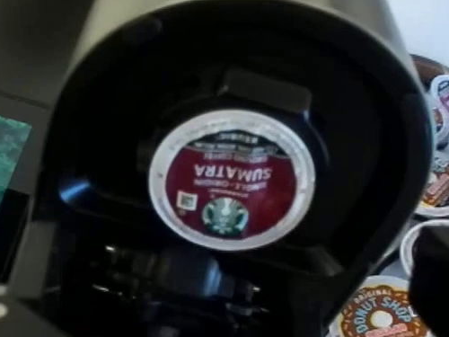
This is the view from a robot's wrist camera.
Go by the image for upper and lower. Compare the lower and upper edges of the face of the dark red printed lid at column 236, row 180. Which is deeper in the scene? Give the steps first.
Normal (right, down, forward): x=0.00, y=0.58, z=-0.82
Result: Lower.
